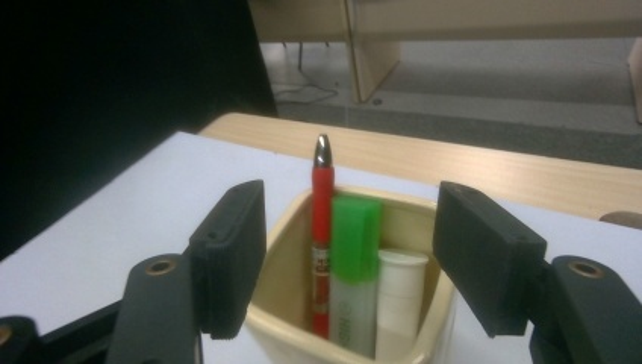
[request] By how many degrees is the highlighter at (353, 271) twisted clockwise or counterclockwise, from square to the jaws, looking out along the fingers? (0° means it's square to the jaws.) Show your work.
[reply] Ends: upper (357, 196); lower (349, 355)
Axis, lower to upper (right, down, forward): [0.03, -0.99, -0.13]
Fingers: [-0.01, -0.31, 0.95]
Result: 2 degrees CW
